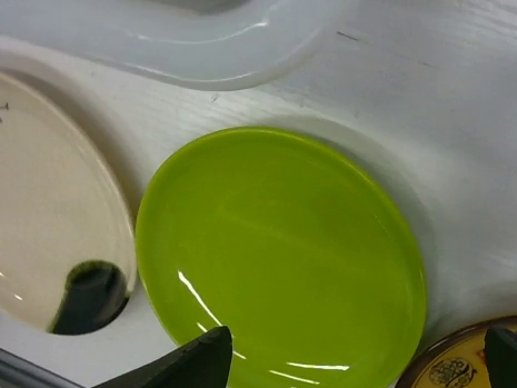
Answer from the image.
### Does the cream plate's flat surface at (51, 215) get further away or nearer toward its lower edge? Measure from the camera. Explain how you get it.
Normal (right, down, forward): [-0.45, 0.27, -0.85]
Result: Further away.

